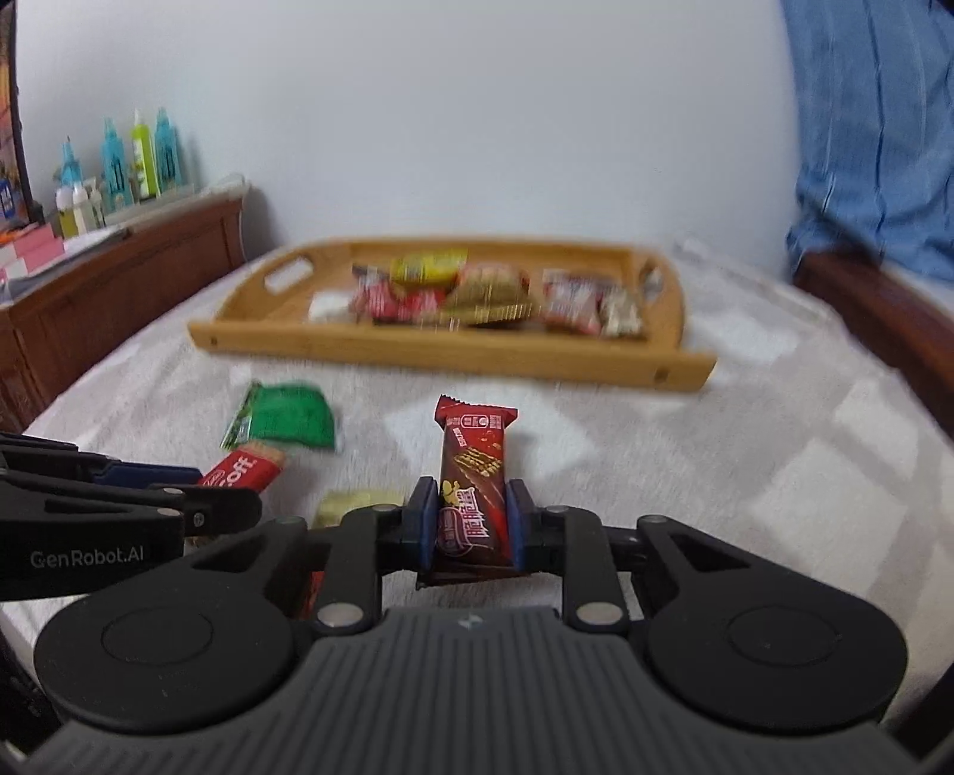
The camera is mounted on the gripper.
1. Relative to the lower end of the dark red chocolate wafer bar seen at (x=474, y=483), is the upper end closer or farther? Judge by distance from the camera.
farther
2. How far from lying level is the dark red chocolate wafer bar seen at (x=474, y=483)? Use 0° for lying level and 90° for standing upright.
4°
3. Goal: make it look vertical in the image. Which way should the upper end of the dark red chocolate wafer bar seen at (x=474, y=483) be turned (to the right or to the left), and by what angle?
turn it left by 1°
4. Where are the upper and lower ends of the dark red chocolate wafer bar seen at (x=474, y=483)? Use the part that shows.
(x=475, y=396) and (x=472, y=569)
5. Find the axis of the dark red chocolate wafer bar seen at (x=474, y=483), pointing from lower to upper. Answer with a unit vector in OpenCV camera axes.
x=0.01, y=-0.55, z=0.83
